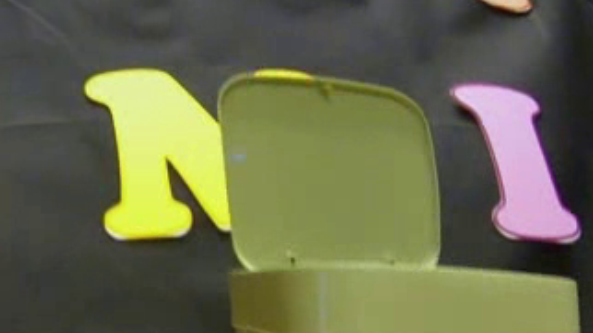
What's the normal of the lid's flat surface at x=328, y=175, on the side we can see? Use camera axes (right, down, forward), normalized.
(0.30, -0.21, -0.93)

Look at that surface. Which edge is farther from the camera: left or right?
Right.

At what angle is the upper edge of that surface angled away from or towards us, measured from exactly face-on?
Away by 12 degrees.

